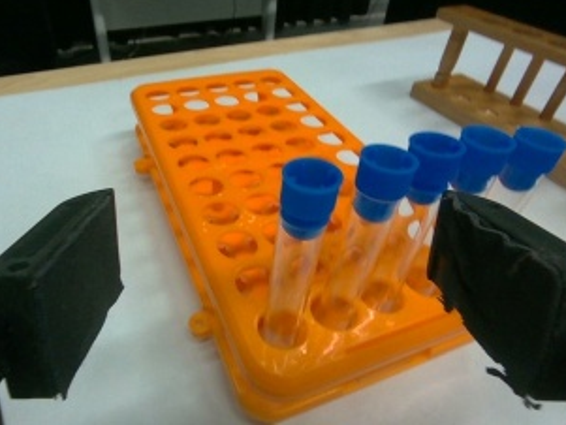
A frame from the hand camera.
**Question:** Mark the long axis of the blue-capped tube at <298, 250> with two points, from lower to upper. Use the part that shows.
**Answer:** <276, 346> and <318, 158>

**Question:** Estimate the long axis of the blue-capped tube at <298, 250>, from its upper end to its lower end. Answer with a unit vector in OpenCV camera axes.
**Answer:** x=-0.12, y=0.71, z=0.70

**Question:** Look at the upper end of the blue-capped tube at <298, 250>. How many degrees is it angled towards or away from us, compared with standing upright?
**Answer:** towards by 3°

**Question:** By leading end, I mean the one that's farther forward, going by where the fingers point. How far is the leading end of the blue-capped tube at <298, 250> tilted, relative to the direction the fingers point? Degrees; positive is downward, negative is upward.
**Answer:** 64

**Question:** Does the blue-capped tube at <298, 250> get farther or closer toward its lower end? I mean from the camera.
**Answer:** farther

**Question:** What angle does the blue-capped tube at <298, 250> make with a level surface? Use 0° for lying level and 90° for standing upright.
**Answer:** 87°

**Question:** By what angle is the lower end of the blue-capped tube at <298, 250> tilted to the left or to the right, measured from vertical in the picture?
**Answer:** left by 12°

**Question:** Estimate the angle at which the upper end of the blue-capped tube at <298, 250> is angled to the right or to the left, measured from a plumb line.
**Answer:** right by 1°

